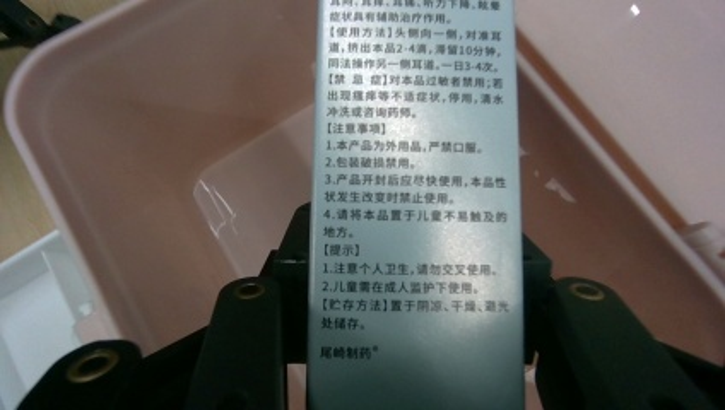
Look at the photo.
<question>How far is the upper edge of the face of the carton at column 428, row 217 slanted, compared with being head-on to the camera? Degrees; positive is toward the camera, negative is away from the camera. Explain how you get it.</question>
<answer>Normal (right, down, forward): x=0.01, y=-0.10, z=-1.00
Result: -4</answer>
